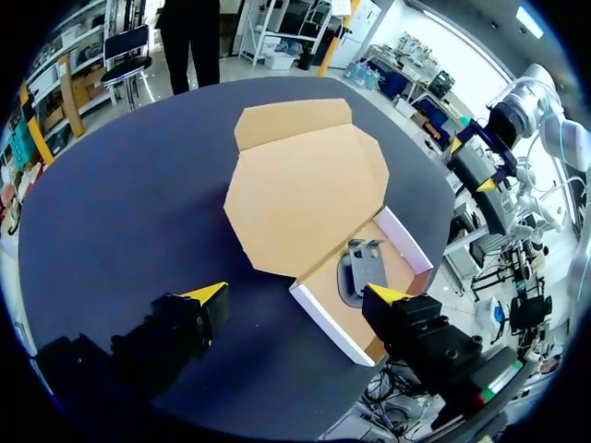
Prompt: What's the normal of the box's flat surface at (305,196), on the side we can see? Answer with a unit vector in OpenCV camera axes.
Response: x=0.57, y=-0.03, z=-0.82

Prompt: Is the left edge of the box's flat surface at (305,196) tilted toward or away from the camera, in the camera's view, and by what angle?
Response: toward by 38 degrees

